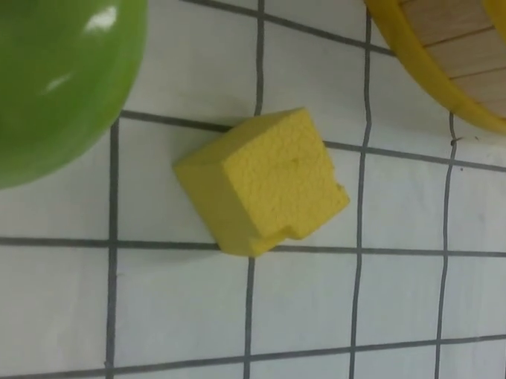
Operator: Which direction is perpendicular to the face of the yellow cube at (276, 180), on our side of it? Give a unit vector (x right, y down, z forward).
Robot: [0.47, -0.02, -0.88]
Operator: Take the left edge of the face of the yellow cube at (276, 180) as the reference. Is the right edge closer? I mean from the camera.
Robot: no
